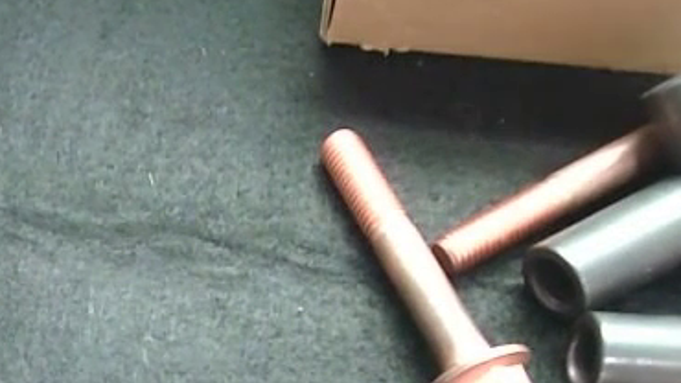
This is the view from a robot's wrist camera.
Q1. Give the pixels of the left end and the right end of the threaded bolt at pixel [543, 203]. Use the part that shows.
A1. [438, 261] and [660, 138]

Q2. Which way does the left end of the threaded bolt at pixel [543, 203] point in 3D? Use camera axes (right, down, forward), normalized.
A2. x=-0.81, y=0.43, z=-0.38

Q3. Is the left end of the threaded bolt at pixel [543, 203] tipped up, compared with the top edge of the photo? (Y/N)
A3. N

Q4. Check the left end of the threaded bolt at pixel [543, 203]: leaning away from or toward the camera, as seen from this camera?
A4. Toward.

